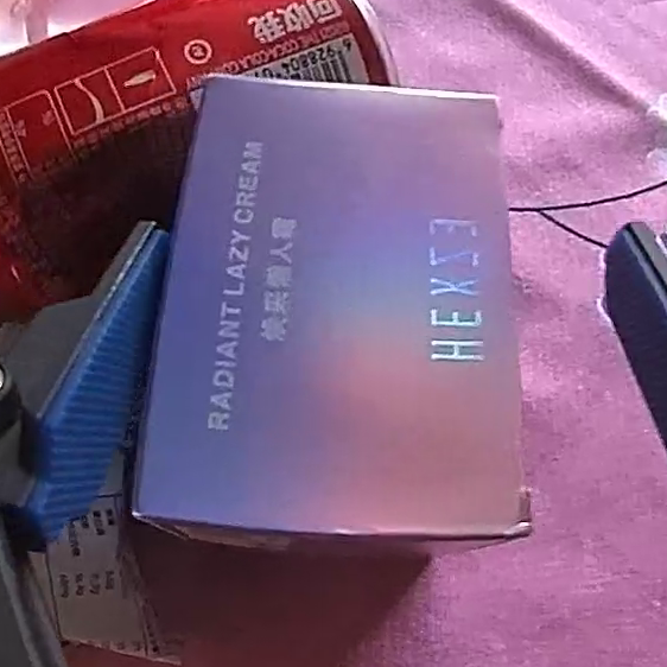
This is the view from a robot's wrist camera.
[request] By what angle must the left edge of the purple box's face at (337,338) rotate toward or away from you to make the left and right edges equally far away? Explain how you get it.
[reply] Normal (right, down, forward): [-0.01, -0.35, -0.94]
Result: 0 degrees.
